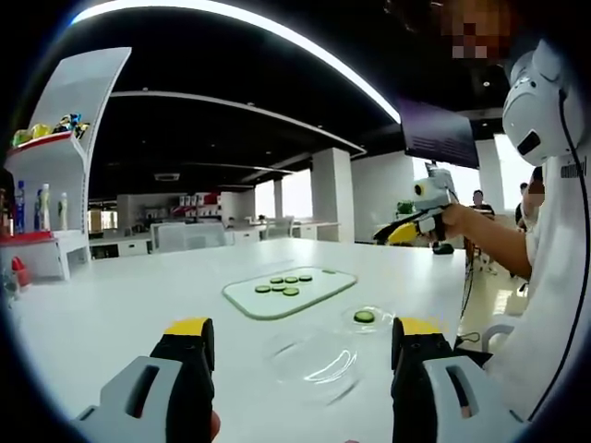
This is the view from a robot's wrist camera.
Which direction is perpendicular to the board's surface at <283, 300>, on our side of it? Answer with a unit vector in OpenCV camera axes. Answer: [-0.04, -1.00, -0.02]
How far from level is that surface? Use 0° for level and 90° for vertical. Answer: 1°
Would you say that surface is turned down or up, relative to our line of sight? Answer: up
